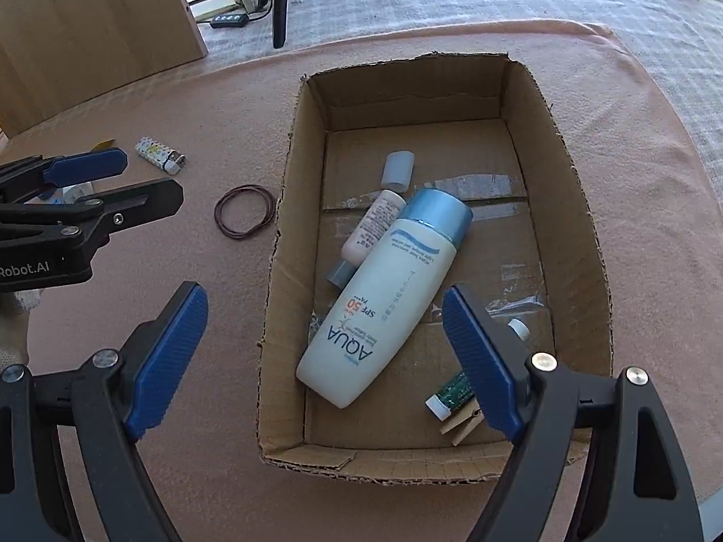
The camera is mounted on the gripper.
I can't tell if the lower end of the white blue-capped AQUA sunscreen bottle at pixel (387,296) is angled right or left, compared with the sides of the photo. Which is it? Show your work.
Ends: lower (318,394); upper (449,194)
Result: Left
